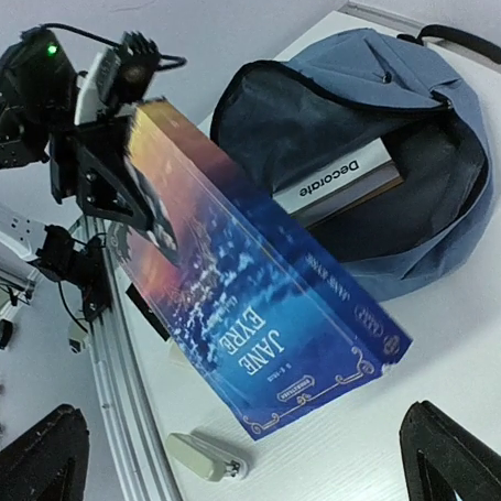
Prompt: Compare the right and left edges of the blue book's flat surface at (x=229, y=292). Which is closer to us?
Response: Right

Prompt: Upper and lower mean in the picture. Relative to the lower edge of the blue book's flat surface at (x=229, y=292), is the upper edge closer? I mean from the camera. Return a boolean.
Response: True

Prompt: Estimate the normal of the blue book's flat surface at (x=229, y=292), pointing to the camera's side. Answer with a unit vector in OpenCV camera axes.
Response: x=-0.62, y=0.33, z=-0.71

